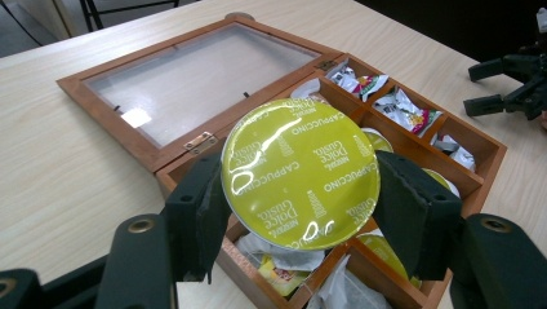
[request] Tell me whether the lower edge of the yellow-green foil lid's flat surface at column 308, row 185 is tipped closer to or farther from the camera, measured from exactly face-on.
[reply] Closer to the camera
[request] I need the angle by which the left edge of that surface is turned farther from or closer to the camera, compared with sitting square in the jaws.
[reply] 4° closer to the camera
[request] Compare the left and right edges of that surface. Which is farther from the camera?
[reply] The right edge
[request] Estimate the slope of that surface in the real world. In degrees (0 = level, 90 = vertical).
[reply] 21°
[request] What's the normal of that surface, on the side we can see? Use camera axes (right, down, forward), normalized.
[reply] (0.08, -0.29, -0.95)
